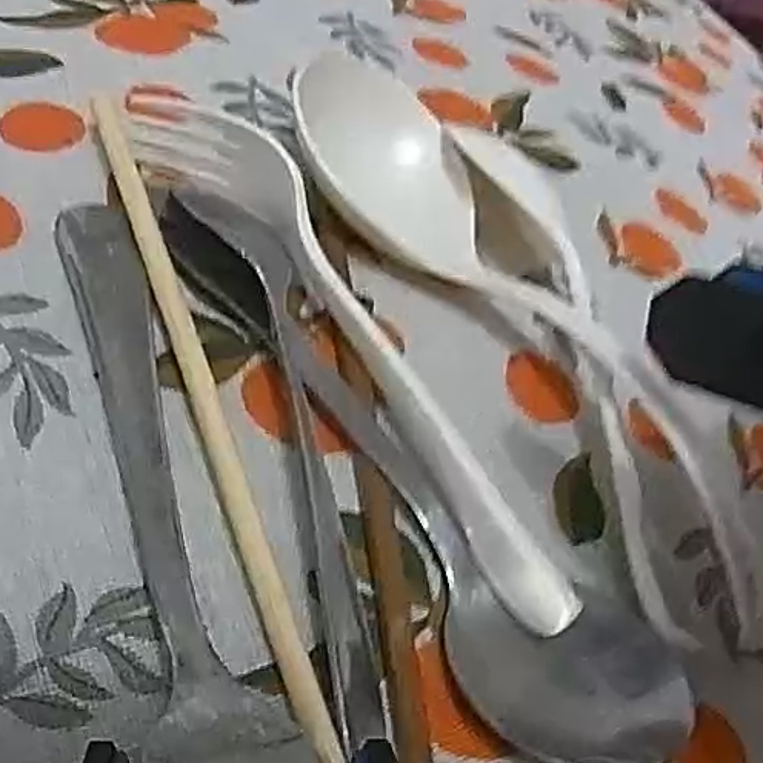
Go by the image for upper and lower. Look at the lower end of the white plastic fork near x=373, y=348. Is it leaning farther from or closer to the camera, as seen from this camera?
Closer to the camera
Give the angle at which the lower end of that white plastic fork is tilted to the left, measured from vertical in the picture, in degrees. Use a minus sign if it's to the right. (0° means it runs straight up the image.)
-34
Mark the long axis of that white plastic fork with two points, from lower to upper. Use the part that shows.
x=554, y=634 and x=178, y=73
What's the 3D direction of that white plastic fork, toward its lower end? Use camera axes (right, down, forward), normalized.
[0.48, 0.74, -0.46]
